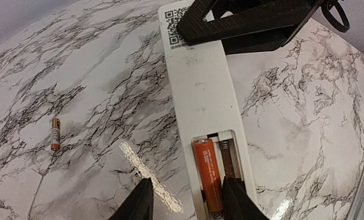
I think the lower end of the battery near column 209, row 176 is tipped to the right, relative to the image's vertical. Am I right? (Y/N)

Y

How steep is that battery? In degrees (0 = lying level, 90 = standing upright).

30°

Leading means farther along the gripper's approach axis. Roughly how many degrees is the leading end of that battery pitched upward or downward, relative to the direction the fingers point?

58° upward

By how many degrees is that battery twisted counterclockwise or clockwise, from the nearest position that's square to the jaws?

13° counterclockwise

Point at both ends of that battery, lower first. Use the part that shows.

column 217, row 213 and column 202, row 139

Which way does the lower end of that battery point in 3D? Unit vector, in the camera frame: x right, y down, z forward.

(0.20, 0.98, -0.03)

